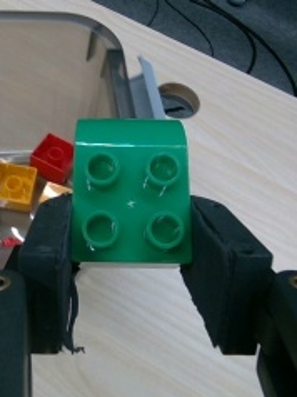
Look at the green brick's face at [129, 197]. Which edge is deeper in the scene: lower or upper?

upper

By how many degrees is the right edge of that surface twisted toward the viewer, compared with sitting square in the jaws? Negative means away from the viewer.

3

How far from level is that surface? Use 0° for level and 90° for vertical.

19°

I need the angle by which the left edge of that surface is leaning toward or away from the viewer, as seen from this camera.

toward by 2°

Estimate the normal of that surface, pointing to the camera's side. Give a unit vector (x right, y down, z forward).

(0.09, -0.17, -0.98)

